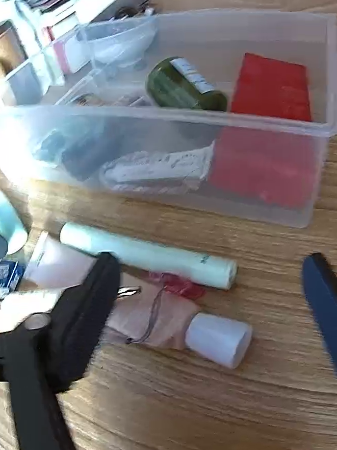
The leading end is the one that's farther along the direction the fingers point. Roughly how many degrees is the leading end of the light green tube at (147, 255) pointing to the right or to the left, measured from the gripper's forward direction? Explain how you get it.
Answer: Ends: left (60, 229); right (236, 276)
Axis, right to left (right, down, forward): [-0.89, -0.18, 0.42]
Fingers: [0.12, -0.39, 0.91]
Result: left by 70 deg
